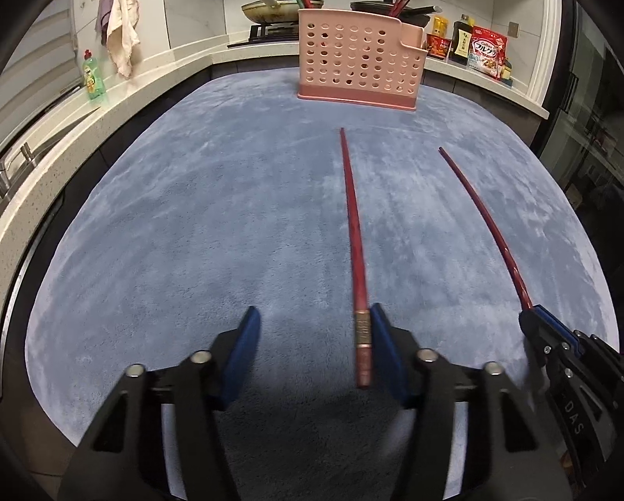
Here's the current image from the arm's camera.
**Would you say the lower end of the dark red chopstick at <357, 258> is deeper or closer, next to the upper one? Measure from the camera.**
Closer

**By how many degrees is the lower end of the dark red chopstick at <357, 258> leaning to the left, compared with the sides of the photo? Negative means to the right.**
-5

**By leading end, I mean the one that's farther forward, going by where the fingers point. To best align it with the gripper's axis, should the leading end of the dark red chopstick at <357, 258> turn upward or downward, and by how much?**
Turn it 39 deg downward

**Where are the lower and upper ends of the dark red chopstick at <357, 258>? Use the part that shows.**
<364, 388> and <341, 128>

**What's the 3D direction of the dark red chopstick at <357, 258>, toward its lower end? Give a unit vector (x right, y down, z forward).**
x=-0.03, y=0.82, z=-0.57

